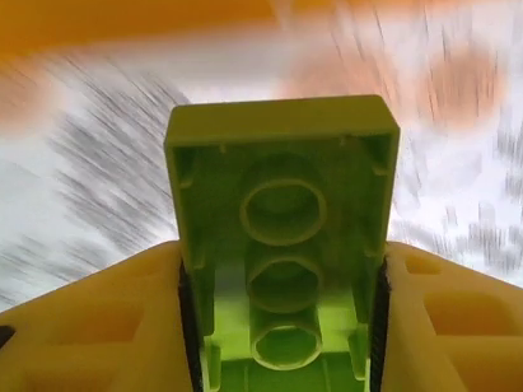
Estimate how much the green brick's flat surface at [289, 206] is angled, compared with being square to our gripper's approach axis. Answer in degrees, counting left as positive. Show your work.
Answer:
Normal (right, down, forward): x=0.01, y=0.62, z=-0.78
Fingers: x=0.02, y=-0.62, z=0.79
Result: -2
